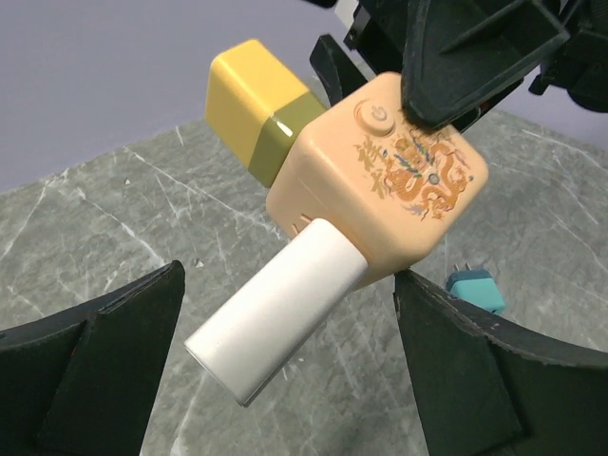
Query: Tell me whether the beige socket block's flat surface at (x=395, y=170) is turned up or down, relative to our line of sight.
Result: up
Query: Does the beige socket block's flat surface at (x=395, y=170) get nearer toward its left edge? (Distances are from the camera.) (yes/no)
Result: yes
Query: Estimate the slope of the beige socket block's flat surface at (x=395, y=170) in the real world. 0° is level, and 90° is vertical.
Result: 30°
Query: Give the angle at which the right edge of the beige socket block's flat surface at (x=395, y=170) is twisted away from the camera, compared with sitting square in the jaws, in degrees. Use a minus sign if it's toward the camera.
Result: 17
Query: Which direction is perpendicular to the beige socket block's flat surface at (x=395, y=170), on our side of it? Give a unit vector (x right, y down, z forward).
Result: [0.29, -0.32, -0.90]
